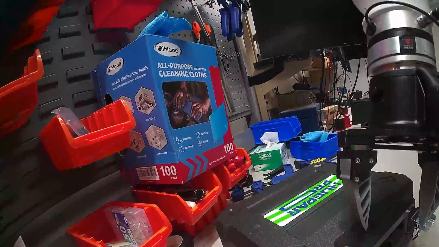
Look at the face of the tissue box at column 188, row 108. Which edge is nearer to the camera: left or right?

left

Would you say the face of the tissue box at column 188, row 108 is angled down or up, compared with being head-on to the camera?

up

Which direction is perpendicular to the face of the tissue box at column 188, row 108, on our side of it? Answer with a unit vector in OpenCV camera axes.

[0.79, -0.13, -0.60]

